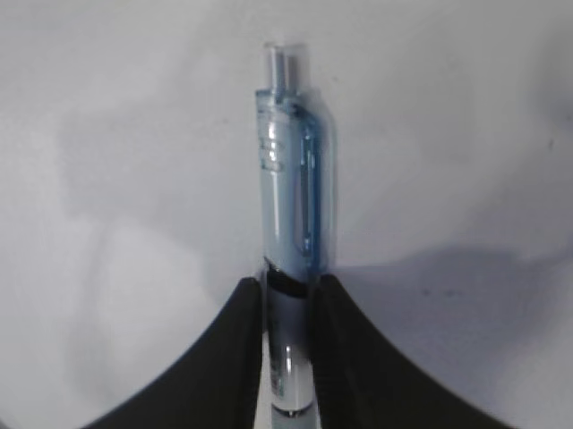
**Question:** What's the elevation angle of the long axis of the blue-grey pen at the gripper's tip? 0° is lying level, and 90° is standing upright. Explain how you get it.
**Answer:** Ends: upper (x=282, y=44); lower (x=294, y=416)
Axis, lower to upper (right, down, forward): [-0.03, -0.99, -0.11]
Up: [-0.15, 0.21, -0.97]
Result: 6°

